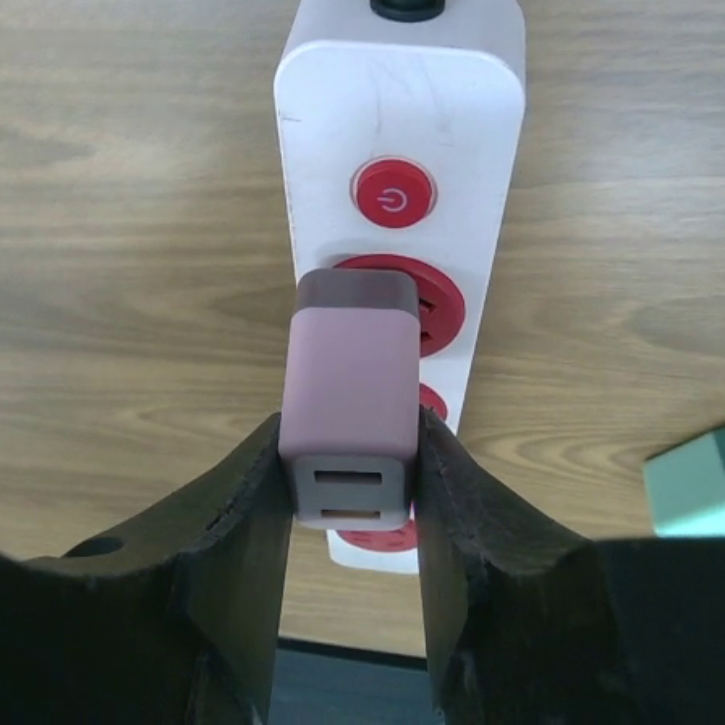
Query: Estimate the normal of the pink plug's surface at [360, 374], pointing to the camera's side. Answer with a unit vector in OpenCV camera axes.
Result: [-0.05, -0.47, -0.88]
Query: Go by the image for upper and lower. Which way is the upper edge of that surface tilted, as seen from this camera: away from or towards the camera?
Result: Away
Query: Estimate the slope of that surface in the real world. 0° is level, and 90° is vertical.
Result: 67 deg
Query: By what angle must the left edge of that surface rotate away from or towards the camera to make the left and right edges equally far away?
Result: Turn it 4 deg towards the camera
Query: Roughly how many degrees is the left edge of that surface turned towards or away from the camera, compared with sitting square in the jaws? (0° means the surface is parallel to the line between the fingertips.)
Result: 1 deg away
